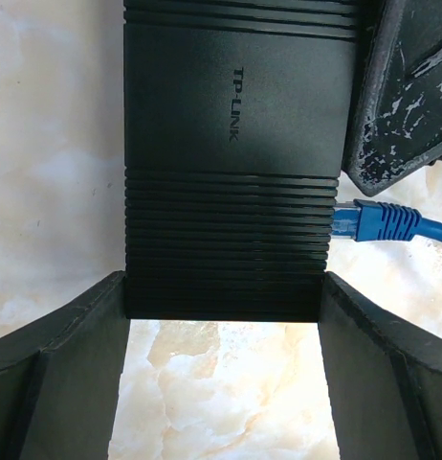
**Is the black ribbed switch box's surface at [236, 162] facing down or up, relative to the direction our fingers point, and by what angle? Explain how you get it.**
Normal (right, down, forward): x=0.06, y=0.30, z=-0.95
Fingers: x=0.00, y=-0.76, z=0.65
Result: 33 degrees up

